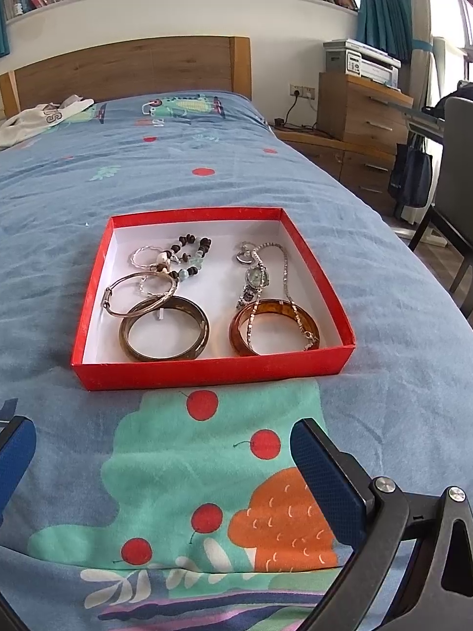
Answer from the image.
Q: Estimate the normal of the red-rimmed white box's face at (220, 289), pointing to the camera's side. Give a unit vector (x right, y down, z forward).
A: x=0.07, y=-0.68, z=-0.73
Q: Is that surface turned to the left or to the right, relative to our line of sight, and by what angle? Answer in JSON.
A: {"direction": "right", "degrees": 2}
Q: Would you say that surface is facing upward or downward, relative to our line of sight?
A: Up.
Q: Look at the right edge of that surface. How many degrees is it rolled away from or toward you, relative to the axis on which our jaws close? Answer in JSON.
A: {"direction": "toward", "degrees": 7}
